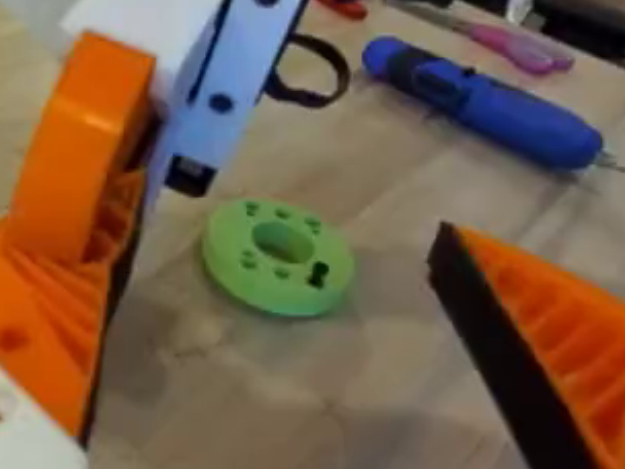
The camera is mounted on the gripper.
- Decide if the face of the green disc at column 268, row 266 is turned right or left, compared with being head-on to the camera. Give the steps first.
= Normal (right, down, forward): x=0.33, y=-0.76, z=-0.57
Result: Right
